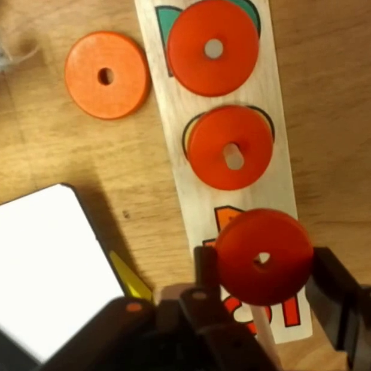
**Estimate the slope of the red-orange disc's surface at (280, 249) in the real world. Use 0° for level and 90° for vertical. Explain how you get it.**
Normal (right, down, forward): [0.02, 0.13, -0.99]
Up: [0.01, 0.25, -0.97]
Result: 7°

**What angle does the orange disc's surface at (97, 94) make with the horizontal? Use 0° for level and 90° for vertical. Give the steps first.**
Normal (right, down, forward): [0.02, 0.27, -0.96]
Up: [0.01, 0.25, -0.97]
Result: 1°

